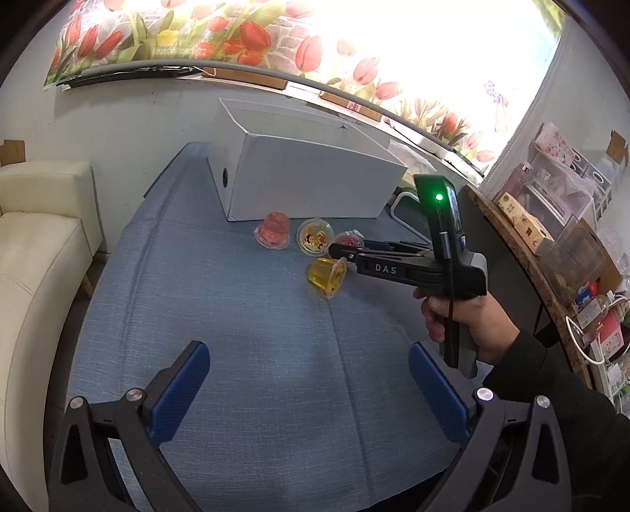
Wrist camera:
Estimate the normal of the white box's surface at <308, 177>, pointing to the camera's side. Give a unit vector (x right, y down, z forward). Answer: (0.45, 0.72, -0.52)
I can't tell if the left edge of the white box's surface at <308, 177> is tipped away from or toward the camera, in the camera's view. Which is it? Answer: Toward
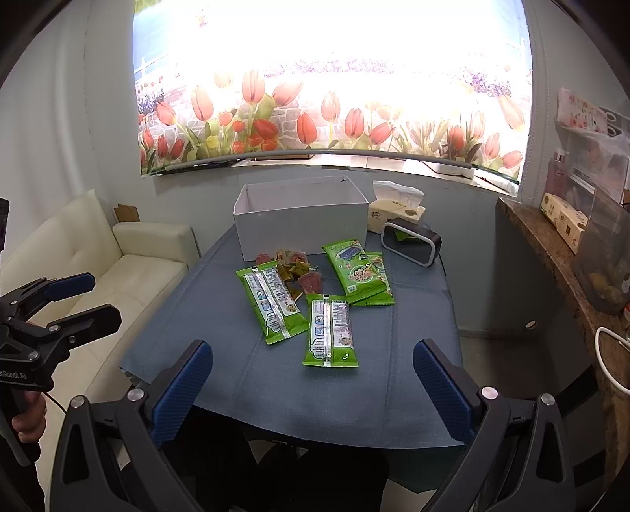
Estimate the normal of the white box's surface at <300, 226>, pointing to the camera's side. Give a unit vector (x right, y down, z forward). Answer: (0.13, 0.56, -0.82)
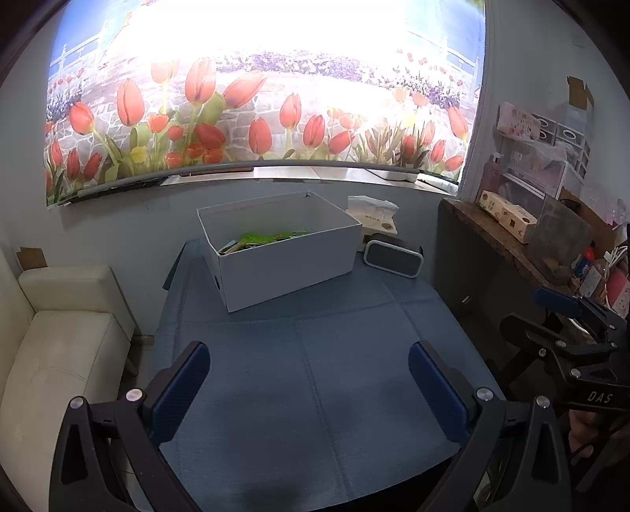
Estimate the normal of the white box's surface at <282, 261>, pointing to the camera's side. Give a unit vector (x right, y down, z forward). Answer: (0.55, 0.50, -0.67)
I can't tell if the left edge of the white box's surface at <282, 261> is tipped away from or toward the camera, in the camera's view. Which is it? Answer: Toward
